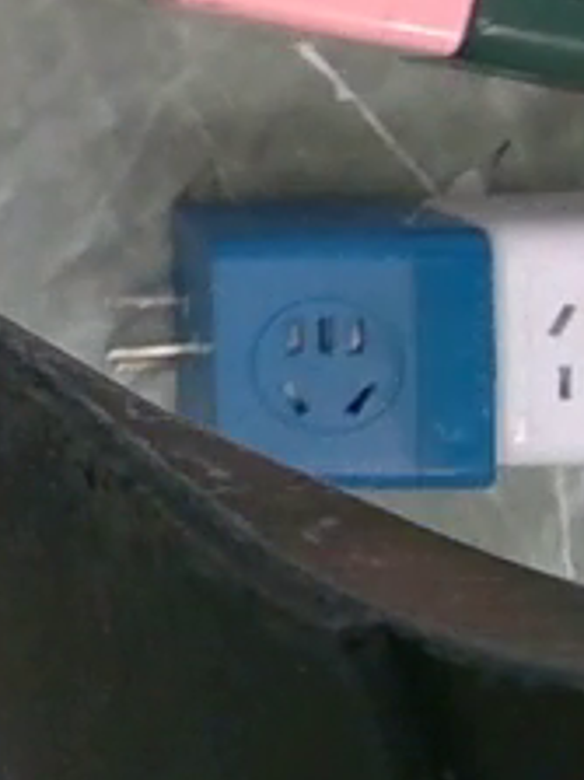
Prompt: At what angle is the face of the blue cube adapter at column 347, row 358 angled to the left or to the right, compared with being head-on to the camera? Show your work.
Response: Normal (right, down, forward): (0.22, 0.21, -0.95)
Result: To the right by 15 degrees.

